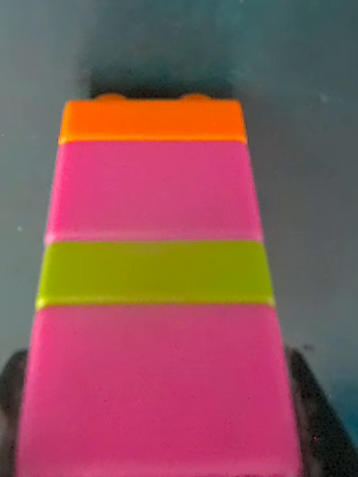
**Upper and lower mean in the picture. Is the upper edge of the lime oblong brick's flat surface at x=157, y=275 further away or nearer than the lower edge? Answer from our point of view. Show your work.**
Normal (right, down, forward): x=0.06, y=-0.67, z=-0.74
Result: further away

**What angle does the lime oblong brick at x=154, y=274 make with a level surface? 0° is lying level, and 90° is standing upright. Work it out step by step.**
Ends: right x=272, y=273; left x=38, y=275
Axis, left to right (right, down, forward): x=1.00, y=-0.02, z=0.09
Up: x=0.01, y=0.79, z=-0.62
Result: 3 deg

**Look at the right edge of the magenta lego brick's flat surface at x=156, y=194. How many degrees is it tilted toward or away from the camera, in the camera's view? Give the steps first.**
Normal (right, down, forward): x=0.07, y=-0.66, z=-0.74
Result: 4 deg away from the camera

